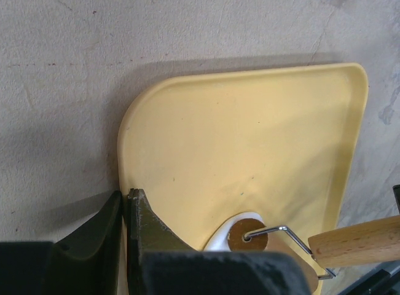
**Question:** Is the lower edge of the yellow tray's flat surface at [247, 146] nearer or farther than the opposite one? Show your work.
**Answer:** Normal (right, down, forward): (0.62, 0.28, -0.74)
Result: Farther

